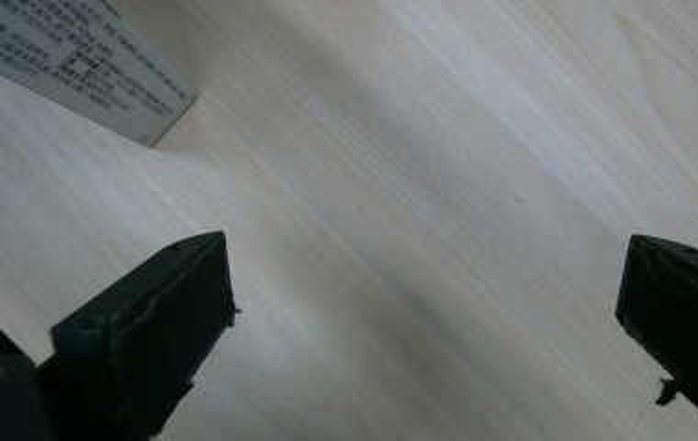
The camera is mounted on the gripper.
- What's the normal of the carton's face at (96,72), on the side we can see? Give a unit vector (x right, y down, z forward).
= [0.78, 0.63, -0.04]
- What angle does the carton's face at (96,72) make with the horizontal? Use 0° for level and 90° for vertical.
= 88°.
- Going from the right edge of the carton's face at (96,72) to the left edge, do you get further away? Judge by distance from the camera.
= No.
